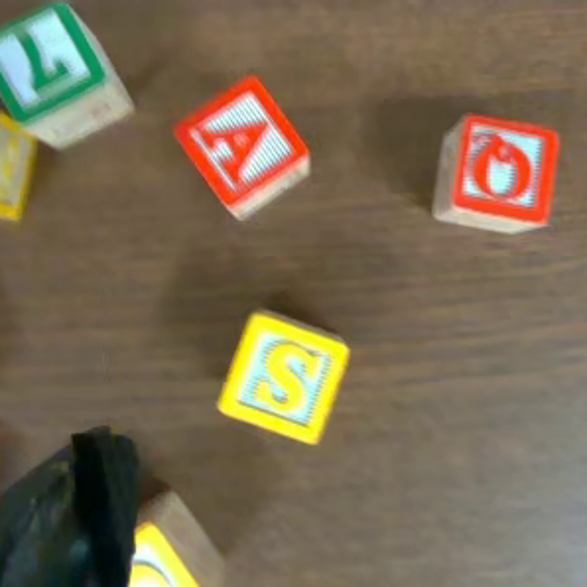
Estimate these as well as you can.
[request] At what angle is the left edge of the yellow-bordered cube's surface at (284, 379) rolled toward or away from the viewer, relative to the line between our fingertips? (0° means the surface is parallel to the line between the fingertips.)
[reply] Toward by 3°.
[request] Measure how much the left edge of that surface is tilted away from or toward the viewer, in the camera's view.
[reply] Away by 3°.
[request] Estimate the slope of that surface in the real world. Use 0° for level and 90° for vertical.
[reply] 1°.
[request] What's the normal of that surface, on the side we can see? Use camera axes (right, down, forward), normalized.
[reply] [-0.04, 0.01, -1.00]
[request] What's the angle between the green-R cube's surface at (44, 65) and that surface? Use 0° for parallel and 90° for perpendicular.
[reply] 3°.
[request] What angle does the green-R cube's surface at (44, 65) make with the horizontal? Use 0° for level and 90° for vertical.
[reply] 2°.
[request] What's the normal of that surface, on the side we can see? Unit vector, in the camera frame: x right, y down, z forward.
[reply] [0.01, -0.02, -1.00]
